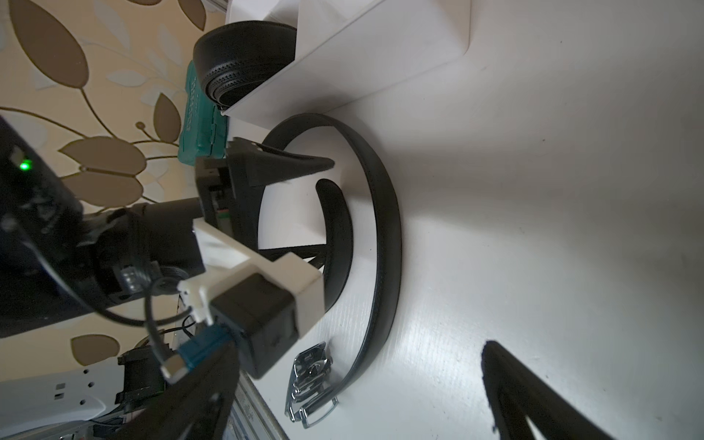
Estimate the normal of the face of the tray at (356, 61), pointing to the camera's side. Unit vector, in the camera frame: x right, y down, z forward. [-0.05, 1.00, -0.04]
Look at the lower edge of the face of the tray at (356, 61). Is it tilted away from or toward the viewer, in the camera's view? Away.
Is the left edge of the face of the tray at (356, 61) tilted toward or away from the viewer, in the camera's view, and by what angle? 4 degrees away.
